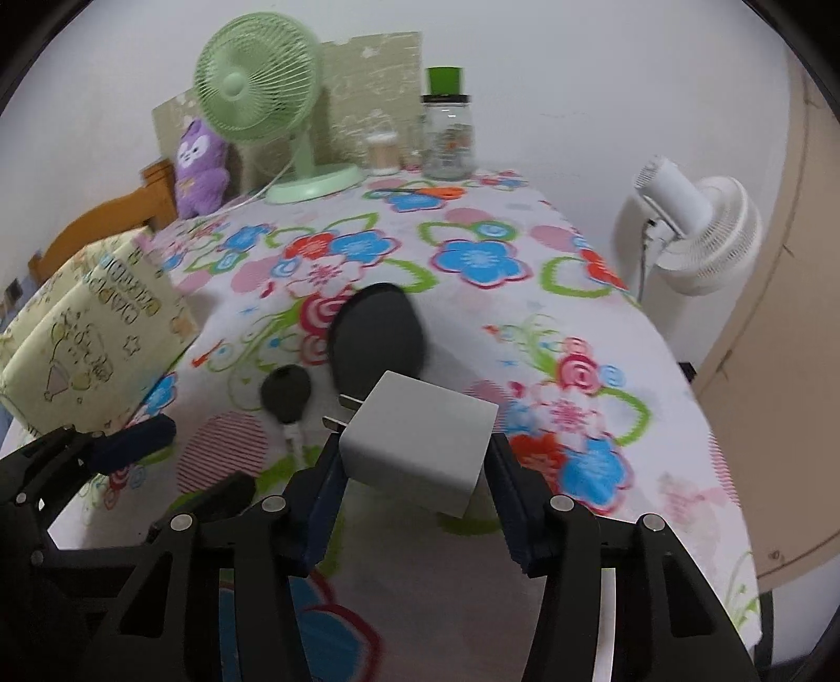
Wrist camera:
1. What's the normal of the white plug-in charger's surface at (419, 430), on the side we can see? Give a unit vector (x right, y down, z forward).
[0.05, -0.78, -0.62]
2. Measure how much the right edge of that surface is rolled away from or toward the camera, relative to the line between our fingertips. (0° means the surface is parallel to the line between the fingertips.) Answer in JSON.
{"direction": "away", "degrees": 2}
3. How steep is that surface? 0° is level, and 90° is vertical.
7 degrees
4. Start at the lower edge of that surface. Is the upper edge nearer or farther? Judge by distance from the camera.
farther
